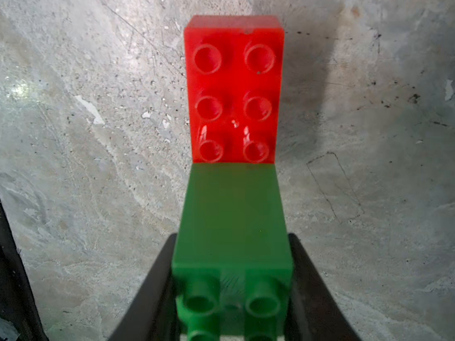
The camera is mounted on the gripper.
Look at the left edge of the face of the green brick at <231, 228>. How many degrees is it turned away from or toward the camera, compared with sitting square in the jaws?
toward the camera by 1 degree
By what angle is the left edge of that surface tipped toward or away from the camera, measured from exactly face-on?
toward the camera by 2 degrees
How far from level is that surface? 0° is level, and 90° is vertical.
88 degrees
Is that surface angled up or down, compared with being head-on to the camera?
up
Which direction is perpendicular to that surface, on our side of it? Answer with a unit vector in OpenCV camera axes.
[0.02, -0.73, -0.68]
